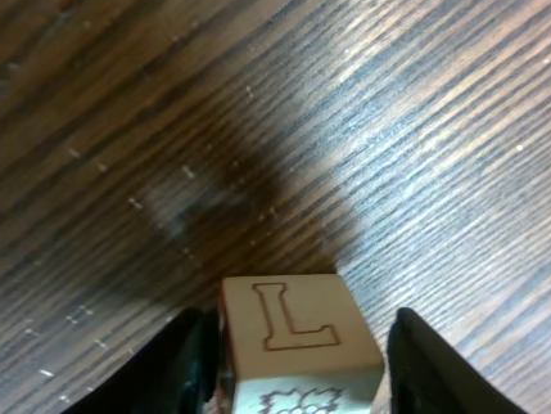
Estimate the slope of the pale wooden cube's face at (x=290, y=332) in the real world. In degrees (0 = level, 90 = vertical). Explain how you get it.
Normal (right, down, forward): (0.12, -0.89, -0.44)
Up: (0.20, 0.52, -0.83)
Result: 86 degrees.

